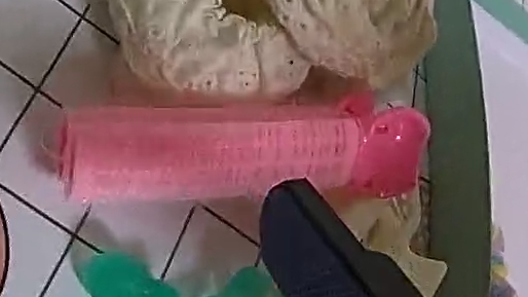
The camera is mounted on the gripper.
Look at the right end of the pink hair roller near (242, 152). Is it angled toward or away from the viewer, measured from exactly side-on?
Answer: Away from the viewer
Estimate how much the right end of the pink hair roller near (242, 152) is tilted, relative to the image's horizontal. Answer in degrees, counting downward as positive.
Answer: 0
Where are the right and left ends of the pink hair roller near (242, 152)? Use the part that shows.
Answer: (429, 147) and (53, 148)
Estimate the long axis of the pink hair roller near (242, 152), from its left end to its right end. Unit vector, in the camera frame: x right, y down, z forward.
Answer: x=0.88, y=0.01, z=0.48
